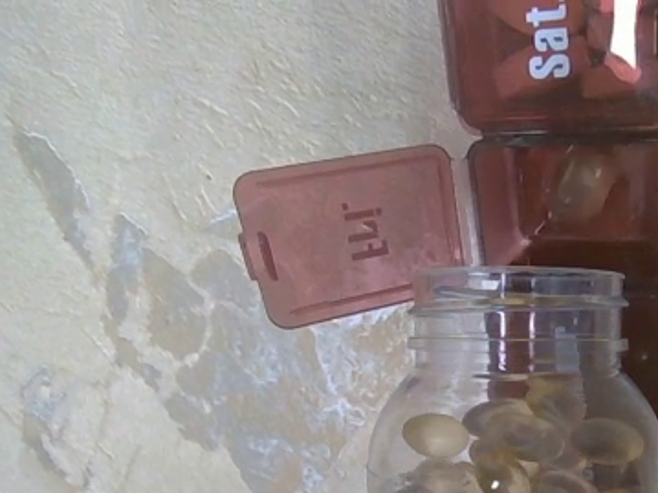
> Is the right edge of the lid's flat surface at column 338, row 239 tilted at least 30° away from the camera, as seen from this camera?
No.
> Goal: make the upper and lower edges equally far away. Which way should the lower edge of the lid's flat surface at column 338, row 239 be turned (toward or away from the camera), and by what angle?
Turn it 13° toward the camera.
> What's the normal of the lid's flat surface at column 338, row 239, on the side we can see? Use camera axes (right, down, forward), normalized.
(0.22, 0.23, -0.95)
